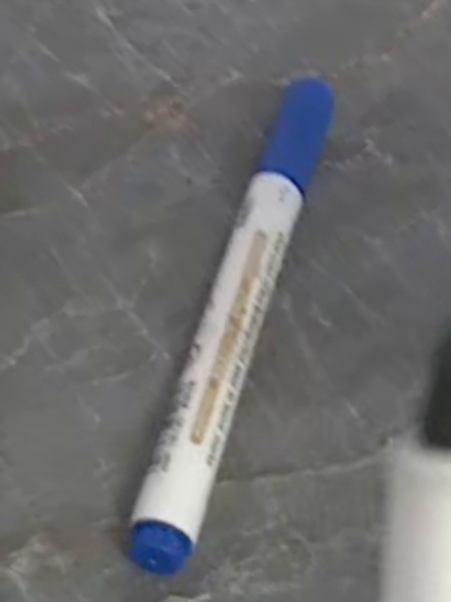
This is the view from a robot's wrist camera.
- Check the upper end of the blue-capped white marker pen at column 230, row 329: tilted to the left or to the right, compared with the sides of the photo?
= To the right
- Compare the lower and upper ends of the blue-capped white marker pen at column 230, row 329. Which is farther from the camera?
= The upper end
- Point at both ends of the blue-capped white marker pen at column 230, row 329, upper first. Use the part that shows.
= column 315, row 77 and column 149, row 571
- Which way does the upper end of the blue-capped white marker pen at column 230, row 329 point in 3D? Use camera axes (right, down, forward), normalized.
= [0.28, -0.73, 0.62]
